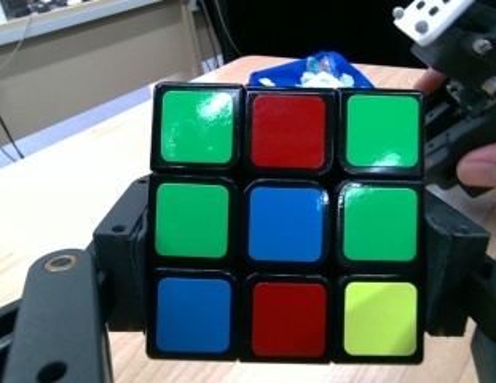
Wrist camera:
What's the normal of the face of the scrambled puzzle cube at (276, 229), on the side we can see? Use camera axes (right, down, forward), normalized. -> [0.01, -0.11, -0.99]
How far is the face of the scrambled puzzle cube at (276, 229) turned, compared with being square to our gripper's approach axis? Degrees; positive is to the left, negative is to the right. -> 2
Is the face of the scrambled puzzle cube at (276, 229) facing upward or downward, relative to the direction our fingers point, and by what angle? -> Up by 24 degrees.
